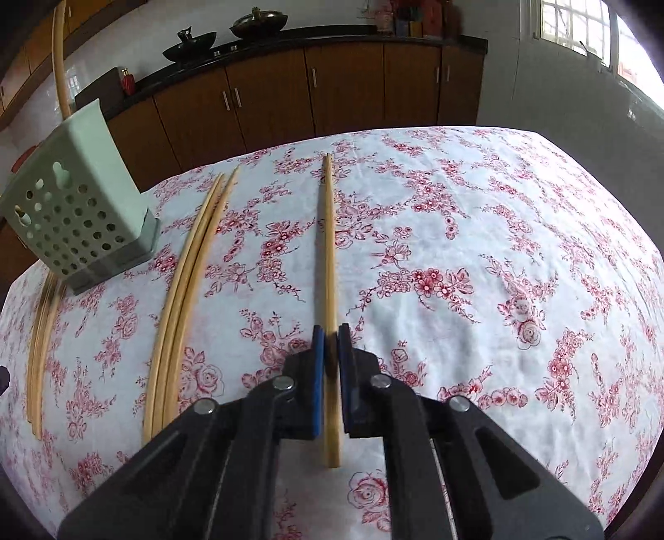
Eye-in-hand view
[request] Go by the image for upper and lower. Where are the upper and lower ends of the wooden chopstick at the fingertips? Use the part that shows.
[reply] [329, 153] and [332, 467]
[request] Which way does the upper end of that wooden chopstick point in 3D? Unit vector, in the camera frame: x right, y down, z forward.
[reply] (-0.01, -0.78, 0.63)
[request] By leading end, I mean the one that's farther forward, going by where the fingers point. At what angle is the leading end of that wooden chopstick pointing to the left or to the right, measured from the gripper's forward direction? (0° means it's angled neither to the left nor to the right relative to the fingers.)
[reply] 1° left
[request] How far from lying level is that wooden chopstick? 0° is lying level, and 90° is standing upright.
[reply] 1°
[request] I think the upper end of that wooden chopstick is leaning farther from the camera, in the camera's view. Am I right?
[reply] yep
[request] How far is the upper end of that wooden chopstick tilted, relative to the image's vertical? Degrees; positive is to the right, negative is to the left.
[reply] -1
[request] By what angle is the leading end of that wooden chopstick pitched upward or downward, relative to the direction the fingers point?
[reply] 36° up
